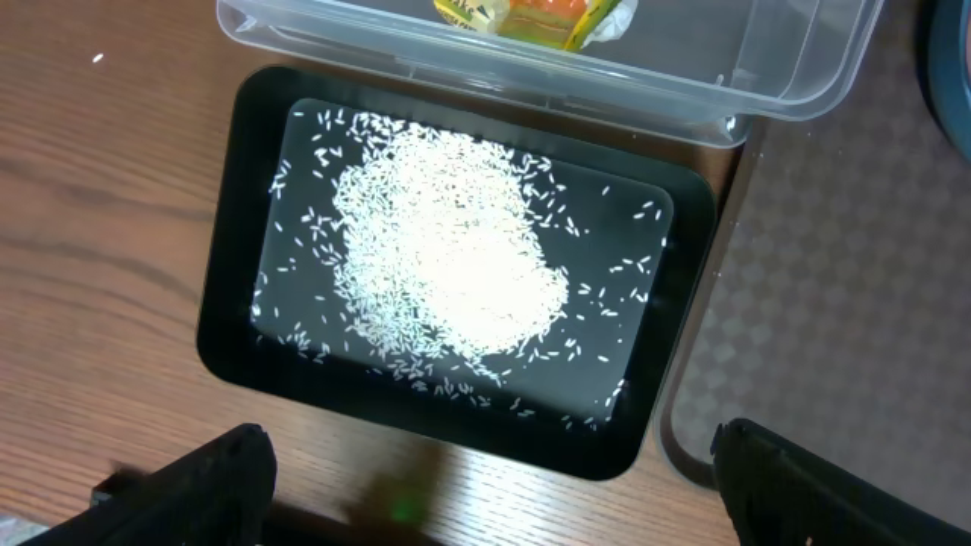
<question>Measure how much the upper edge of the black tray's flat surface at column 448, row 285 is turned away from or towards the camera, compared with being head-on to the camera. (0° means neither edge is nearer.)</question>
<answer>towards by 10°</answer>
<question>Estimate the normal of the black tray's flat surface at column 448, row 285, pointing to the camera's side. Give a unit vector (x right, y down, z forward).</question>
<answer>[-0.07, 0.14, -0.99]</answer>
